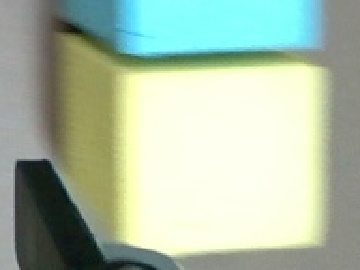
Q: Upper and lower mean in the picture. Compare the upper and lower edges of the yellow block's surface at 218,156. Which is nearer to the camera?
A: upper
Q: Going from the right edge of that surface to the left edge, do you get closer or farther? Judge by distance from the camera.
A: closer
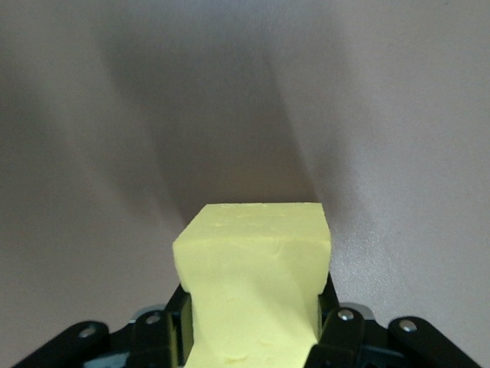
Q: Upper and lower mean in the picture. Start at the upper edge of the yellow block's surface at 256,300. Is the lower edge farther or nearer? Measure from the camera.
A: farther
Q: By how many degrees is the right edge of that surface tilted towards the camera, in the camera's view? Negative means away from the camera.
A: 6
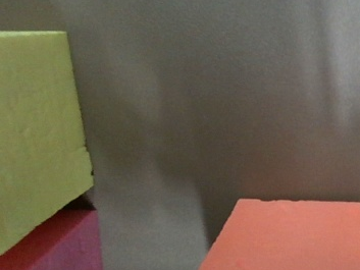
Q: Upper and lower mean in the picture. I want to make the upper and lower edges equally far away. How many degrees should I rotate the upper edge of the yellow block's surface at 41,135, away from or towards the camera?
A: turn it towards the camera by 1 degree
